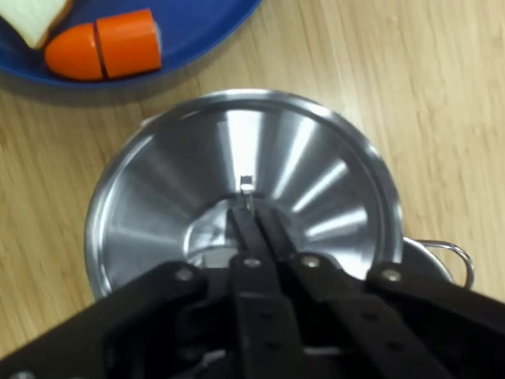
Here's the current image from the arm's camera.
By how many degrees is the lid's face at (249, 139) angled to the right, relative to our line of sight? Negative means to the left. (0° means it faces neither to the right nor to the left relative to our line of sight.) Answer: 8
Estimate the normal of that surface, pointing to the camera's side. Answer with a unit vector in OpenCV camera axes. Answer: x=0.15, y=0.15, z=-0.98
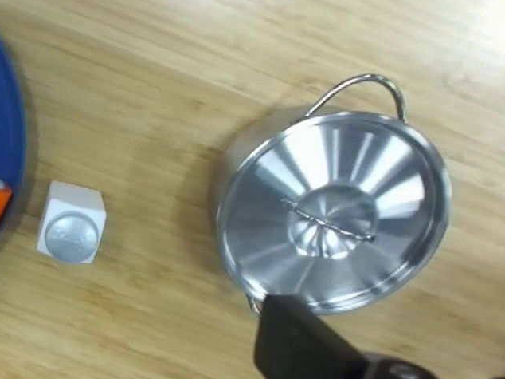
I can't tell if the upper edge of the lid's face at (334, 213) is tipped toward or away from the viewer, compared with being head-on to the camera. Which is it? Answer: toward
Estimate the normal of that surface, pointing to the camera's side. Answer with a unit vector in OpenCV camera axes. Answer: x=0.23, y=0.32, z=-0.92
